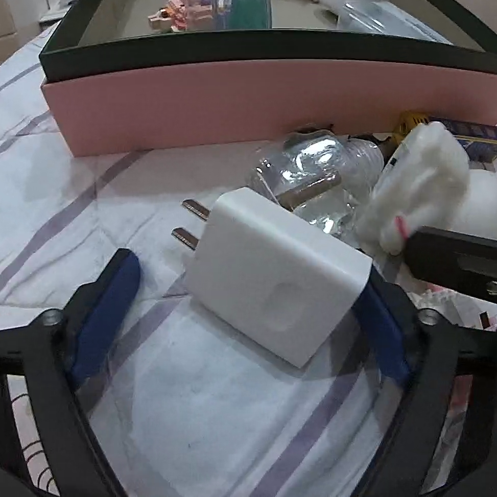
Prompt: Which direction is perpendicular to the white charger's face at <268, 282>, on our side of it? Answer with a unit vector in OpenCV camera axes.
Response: (-0.42, 0.35, -0.84)

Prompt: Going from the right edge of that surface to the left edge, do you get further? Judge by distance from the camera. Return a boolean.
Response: True

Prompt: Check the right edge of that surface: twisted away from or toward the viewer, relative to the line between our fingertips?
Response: Toward.

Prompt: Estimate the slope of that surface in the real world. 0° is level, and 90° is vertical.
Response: 54 degrees.

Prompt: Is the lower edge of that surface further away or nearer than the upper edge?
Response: Further away.

